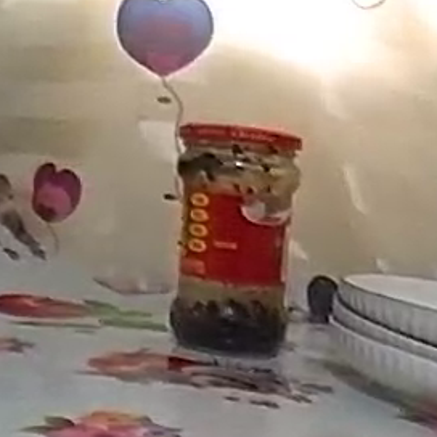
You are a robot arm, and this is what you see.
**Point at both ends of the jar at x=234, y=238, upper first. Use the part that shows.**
x=240, y=126 and x=226, y=352

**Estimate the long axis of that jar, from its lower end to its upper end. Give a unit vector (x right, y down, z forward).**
[0.08, -0.99, -0.06]

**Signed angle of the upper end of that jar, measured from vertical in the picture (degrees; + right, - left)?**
3

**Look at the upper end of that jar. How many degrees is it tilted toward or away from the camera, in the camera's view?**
toward by 5 degrees

